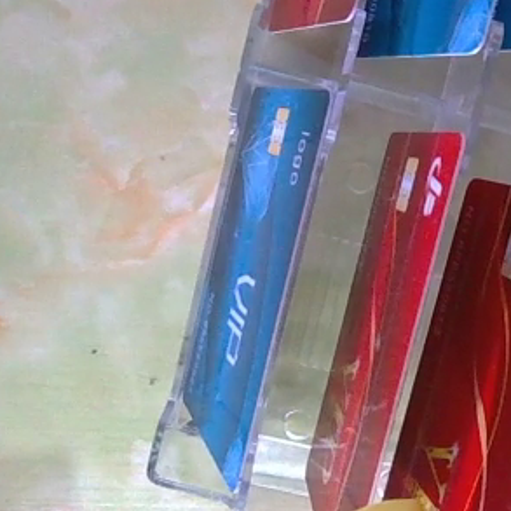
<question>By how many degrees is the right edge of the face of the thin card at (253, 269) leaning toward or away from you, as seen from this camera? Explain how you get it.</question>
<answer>Normal (right, down, forward): (-0.93, -0.16, -0.33)
Result: 71° toward me</answer>
